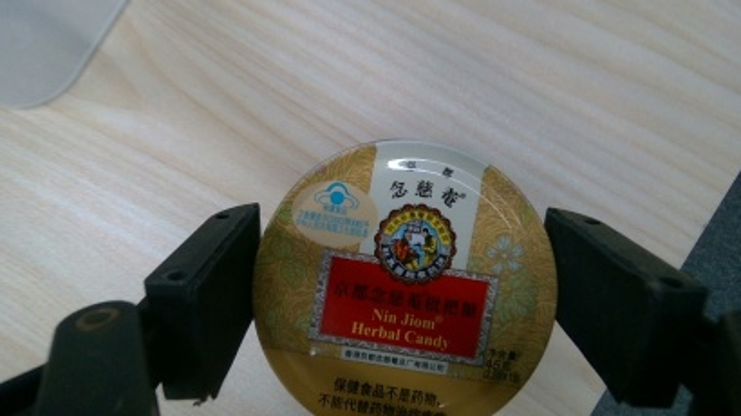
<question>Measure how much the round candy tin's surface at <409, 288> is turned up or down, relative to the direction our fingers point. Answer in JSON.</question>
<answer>{"direction": "up", "degrees": 16}</answer>
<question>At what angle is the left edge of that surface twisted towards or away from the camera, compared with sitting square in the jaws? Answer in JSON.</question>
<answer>{"direction": "away", "degrees": 2}</answer>
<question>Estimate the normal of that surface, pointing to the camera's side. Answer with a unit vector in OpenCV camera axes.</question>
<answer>[0.00, 0.05, -1.00]</answer>
